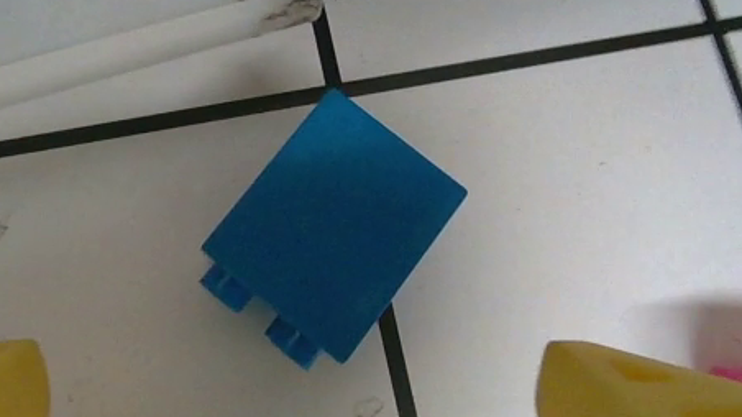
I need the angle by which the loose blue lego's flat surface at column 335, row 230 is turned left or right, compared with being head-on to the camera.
8 deg right
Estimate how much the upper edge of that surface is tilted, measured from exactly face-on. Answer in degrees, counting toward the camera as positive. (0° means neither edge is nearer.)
-5
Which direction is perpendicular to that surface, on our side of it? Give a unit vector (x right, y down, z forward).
x=0.19, y=-0.12, z=-0.97
